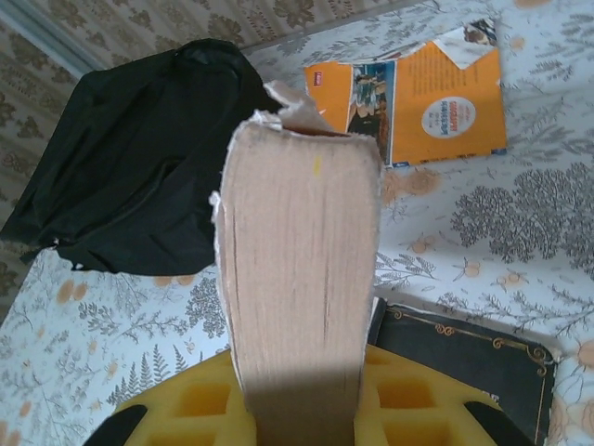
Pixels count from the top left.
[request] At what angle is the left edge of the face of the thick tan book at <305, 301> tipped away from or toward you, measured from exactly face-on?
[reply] toward by 1°
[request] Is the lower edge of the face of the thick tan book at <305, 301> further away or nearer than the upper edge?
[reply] further away
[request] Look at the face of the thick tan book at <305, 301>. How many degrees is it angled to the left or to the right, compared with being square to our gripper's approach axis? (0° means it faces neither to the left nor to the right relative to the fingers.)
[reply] 0°
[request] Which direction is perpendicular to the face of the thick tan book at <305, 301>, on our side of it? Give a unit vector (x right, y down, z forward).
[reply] x=0.00, y=0.32, z=-0.95
